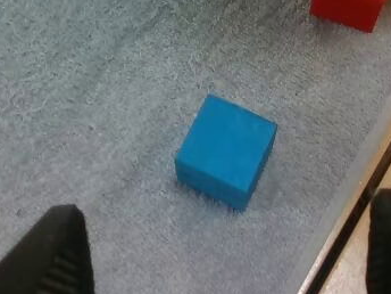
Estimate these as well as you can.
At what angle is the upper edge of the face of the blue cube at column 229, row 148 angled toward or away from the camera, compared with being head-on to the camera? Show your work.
Normal (right, down, forward): [-0.04, -0.30, -0.95]
Result: 17 deg away from the camera
